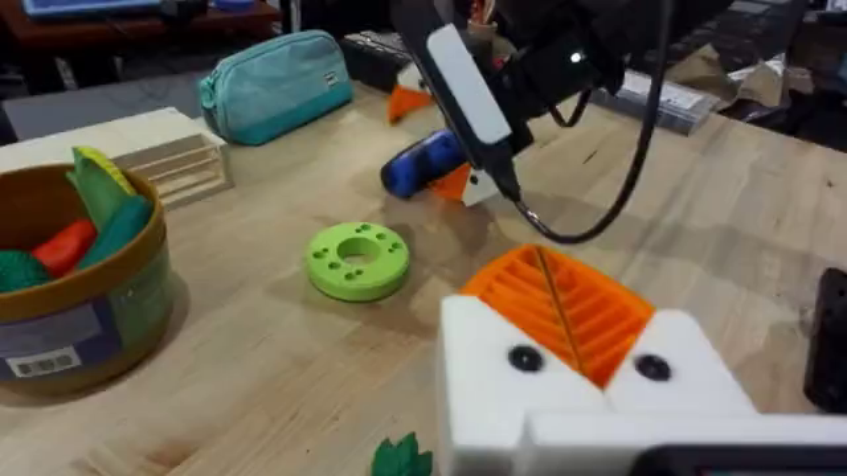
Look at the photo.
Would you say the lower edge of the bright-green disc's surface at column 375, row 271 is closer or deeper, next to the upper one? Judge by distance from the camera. closer
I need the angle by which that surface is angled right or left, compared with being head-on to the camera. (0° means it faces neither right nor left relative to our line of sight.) 3° right
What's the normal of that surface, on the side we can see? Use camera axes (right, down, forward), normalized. x=0.10, y=-0.79, z=-0.61
